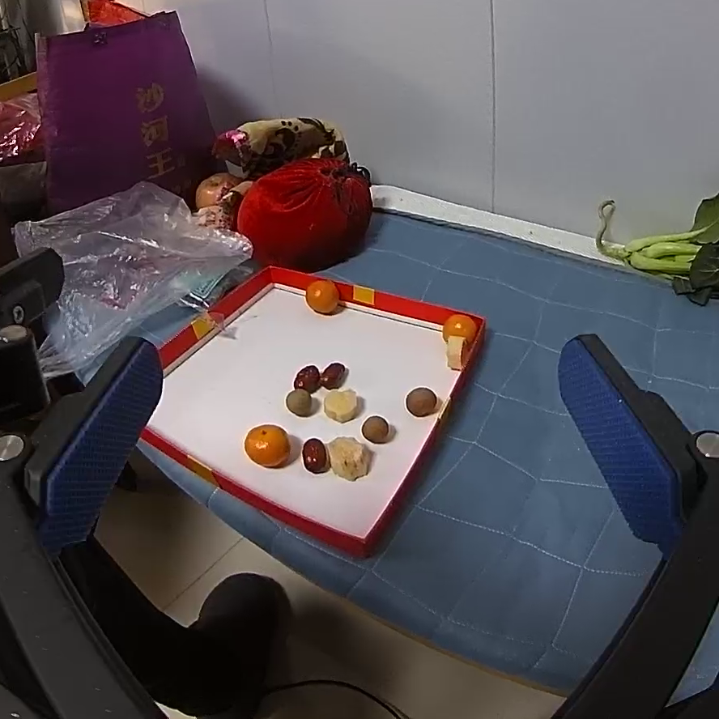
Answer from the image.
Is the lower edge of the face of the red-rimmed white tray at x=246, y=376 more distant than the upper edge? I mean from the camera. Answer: No
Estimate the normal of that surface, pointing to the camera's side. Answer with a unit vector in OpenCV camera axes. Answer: x=-0.06, y=-0.73, z=-0.68
